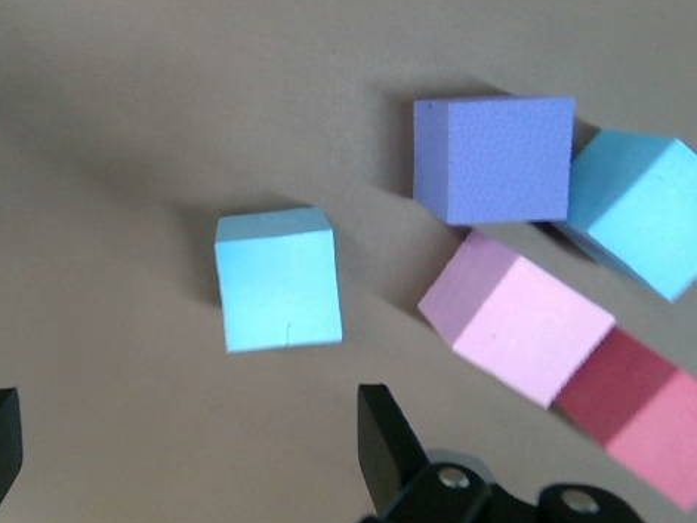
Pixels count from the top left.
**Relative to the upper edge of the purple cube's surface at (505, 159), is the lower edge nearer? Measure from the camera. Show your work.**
Normal (right, down, forward): (0.14, 0.30, -0.94)
Result: No

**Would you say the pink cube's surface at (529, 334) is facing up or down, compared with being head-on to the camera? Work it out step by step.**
Normal (right, down, forward): (0.17, 0.27, -0.95)
Result: Down

